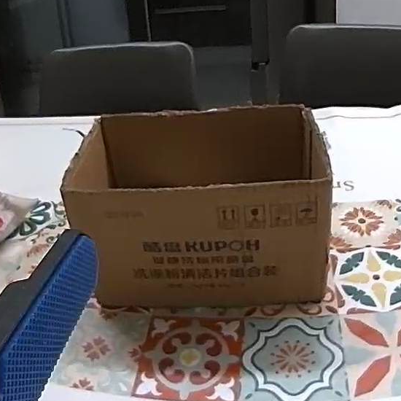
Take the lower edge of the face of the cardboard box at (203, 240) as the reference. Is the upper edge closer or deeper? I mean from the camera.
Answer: Closer
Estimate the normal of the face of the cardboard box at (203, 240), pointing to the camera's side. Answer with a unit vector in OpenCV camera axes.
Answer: [-0.07, 0.60, -0.80]
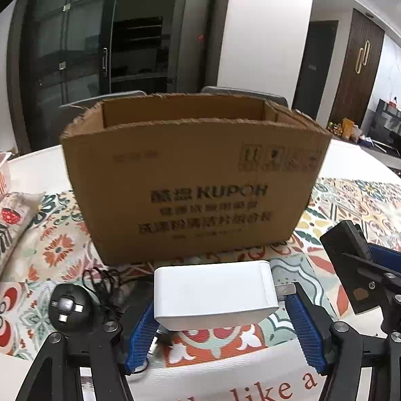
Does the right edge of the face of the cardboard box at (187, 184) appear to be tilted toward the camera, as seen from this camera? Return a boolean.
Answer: False
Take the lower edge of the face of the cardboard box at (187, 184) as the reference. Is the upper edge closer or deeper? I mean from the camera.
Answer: Closer
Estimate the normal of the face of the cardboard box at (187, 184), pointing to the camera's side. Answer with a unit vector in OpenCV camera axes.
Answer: [0.18, 0.61, -0.77]
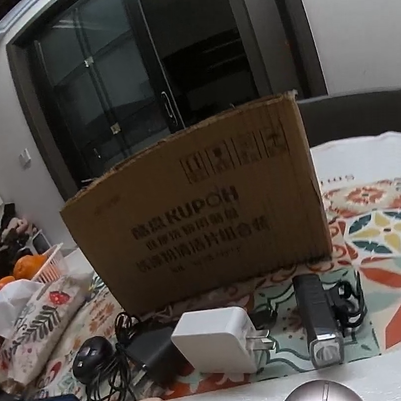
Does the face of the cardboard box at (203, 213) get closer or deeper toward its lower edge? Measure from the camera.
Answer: Deeper
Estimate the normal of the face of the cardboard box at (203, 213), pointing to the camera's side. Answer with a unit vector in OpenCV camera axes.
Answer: [-0.19, 0.38, -0.90]
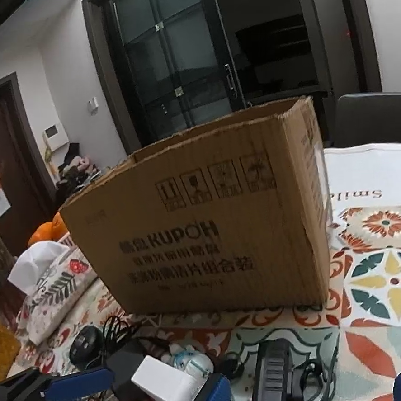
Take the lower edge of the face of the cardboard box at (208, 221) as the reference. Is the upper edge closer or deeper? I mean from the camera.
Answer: Closer
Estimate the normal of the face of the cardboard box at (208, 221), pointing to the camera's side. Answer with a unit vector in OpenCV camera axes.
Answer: [-0.39, 0.47, -0.79]
